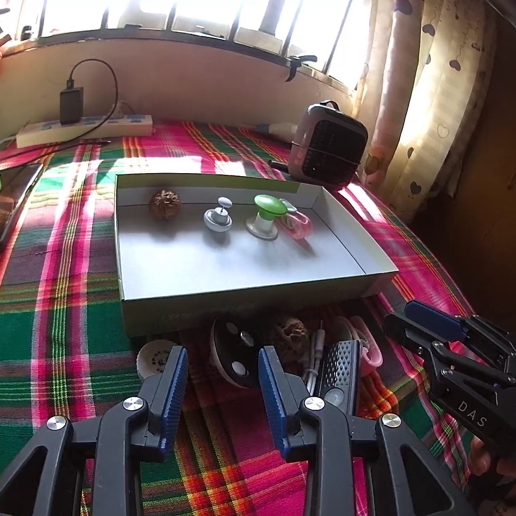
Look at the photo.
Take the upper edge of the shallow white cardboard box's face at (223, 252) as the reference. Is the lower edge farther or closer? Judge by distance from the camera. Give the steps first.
Normal (right, down, forward): x=0.32, y=-0.71, z=-0.63
Result: Closer.
